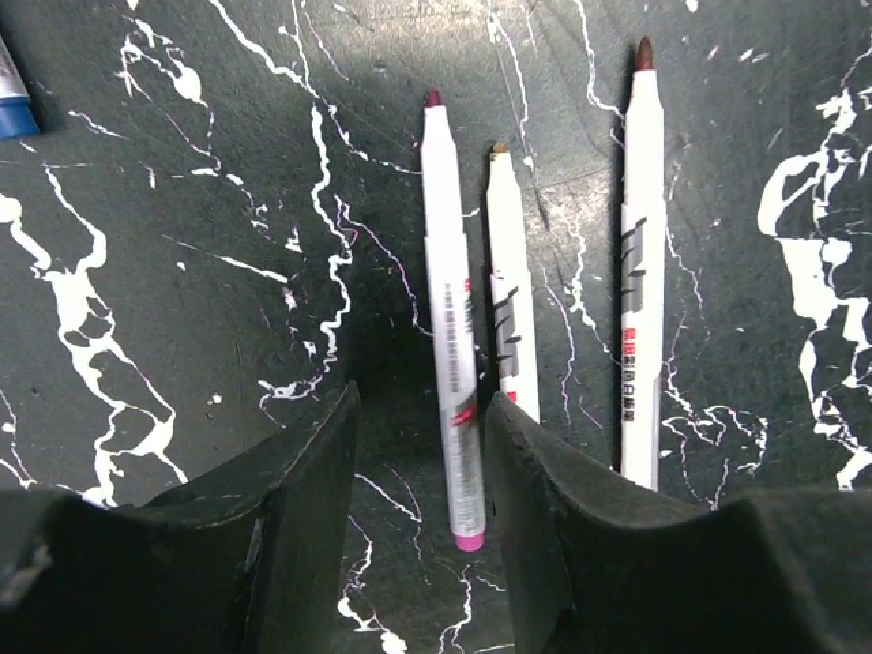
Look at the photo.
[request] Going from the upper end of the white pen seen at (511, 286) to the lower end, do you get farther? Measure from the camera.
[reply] Yes
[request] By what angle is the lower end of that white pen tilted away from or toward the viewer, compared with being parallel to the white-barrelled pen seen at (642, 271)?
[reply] Toward by 2°
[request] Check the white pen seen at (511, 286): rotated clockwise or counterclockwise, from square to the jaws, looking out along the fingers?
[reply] CCW
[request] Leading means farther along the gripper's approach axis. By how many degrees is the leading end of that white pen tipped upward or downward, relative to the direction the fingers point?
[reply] Up by 60°
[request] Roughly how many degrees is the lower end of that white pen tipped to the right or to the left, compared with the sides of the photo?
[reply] Right by 5°
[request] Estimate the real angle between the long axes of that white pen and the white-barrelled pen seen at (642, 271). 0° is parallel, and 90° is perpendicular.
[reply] 2°
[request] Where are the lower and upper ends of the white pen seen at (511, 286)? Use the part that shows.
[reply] (523, 422) and (499, 146)
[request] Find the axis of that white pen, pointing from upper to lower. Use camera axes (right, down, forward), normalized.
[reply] [0.13, 0.93, 0.33]
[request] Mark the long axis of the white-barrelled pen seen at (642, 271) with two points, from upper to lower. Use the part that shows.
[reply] (644, 37) and (638, 488)
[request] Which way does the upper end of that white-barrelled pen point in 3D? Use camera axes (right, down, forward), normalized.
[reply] [-0.13, -0.92, -0.36]
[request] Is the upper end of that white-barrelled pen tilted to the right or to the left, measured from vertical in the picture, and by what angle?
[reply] Right by 1°
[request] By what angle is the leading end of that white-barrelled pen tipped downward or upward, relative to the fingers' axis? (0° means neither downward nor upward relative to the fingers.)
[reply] Up by 62°
